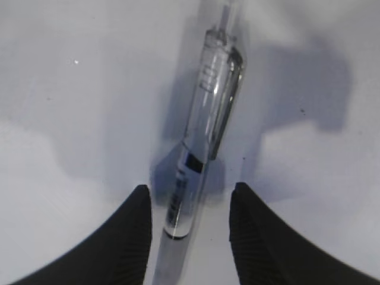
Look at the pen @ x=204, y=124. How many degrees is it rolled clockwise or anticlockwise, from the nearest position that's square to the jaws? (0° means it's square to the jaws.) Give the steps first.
Ends: upper x=233, y=6; lower x=175, y=239
Axis, lower to upper (right, down, forward): [0.22, -0.91, -0.36]
Fingers: [-0.02, -0.45, 0.89]
Result: 12° clockwise

